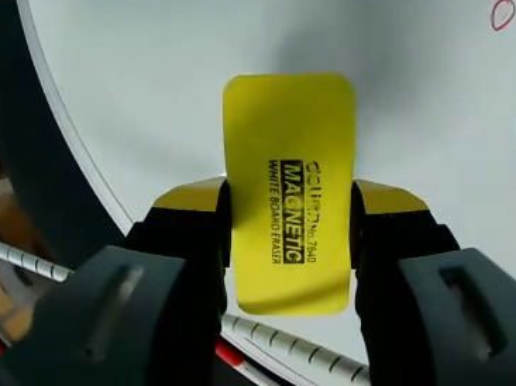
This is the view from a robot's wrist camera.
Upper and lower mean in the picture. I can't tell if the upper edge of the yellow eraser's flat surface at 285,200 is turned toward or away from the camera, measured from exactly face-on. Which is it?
Toward.
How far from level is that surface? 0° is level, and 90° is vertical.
0°.
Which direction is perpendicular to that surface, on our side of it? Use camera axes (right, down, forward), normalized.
[-0.12, 0.34, -0.93]
